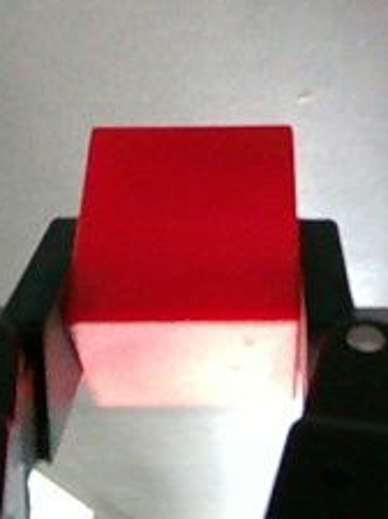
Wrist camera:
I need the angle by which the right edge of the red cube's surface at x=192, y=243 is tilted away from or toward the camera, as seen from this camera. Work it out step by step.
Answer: Normal (right, down, forward): [-0.05, -0.44, -0.89]
Result: 3 deg toward the camera
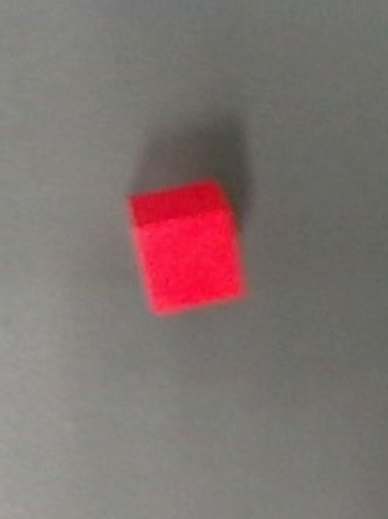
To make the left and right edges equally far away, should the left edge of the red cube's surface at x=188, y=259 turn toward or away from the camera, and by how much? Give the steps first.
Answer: Normal (right, down, forward): [0.01, 0.32, -0.95]
Result: 0 deg
